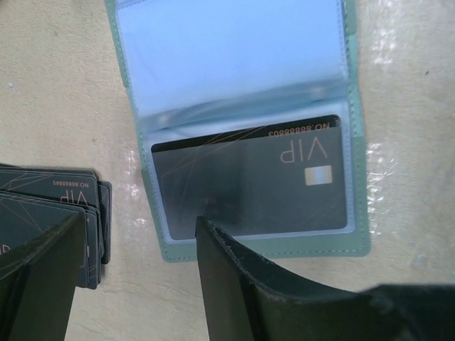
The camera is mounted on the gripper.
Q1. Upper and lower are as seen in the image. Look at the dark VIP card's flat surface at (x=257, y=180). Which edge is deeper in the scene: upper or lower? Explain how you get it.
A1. Normal (right, down, forward): [-0.06, 0.29, -0.95]
Result: lower

